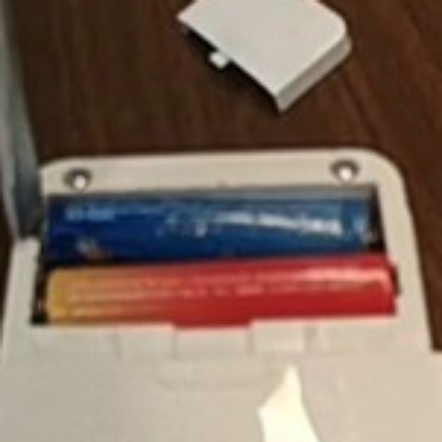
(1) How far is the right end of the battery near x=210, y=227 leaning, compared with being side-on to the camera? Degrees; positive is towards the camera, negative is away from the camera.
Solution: -2
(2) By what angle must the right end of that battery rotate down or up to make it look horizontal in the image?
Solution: Turn it 1° down.
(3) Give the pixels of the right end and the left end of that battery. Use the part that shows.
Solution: x=378, y=224 and x=41, y=231
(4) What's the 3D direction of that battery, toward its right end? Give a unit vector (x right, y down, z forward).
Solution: (1.00, -0.02, 0.04)
